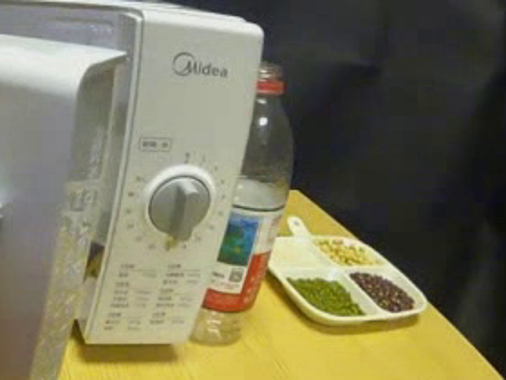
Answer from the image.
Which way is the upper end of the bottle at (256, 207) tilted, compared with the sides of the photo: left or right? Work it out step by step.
Ends: upper (280, 64); lower (213, 346)
Result: right
